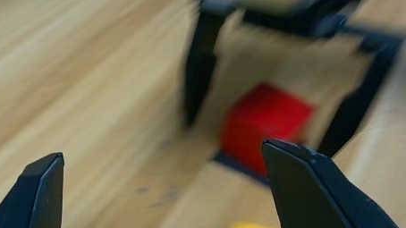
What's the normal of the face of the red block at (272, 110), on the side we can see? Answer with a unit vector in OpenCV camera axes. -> x=0.09, y=-0.67, z=-0.74
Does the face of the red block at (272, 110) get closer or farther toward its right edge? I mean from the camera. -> farther
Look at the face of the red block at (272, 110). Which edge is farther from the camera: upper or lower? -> upper
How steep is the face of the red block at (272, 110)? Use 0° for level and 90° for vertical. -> 1°
